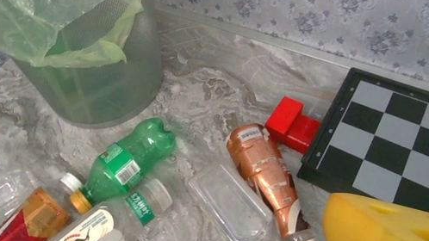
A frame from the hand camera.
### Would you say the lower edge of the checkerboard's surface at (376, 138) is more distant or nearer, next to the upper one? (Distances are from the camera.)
Nearer.

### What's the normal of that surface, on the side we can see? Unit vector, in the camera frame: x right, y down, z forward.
(-0.05, -0.56, -0.83)

